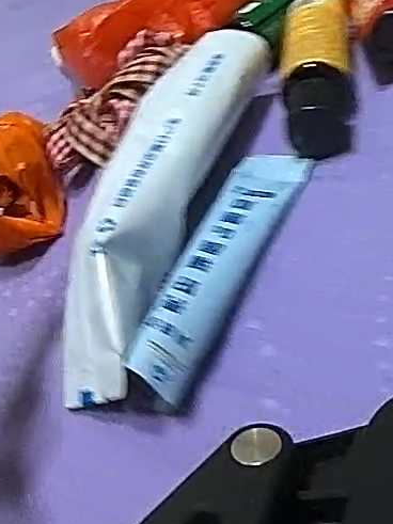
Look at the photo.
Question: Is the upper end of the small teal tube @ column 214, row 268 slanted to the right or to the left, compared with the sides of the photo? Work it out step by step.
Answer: Ends: upper column 288, row 144; lower column 150, row 394
Result: right

